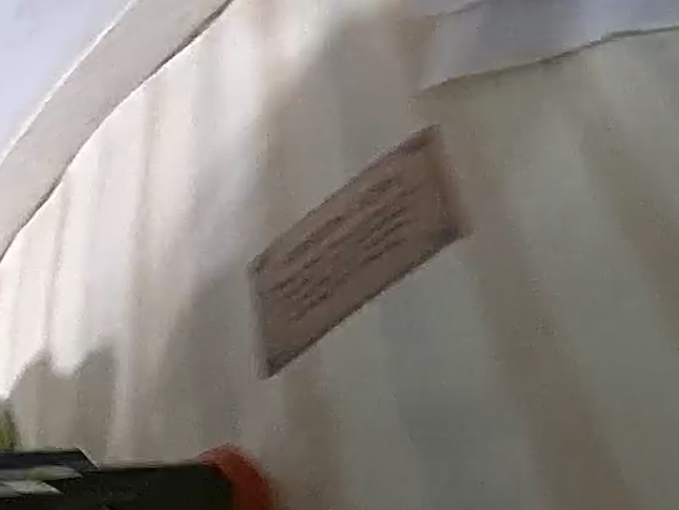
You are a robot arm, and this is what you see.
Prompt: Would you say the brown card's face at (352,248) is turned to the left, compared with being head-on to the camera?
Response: yes

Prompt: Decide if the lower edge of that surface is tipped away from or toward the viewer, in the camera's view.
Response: toward

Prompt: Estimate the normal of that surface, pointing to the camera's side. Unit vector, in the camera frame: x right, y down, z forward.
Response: [-0.64, -0.46, -0.61]

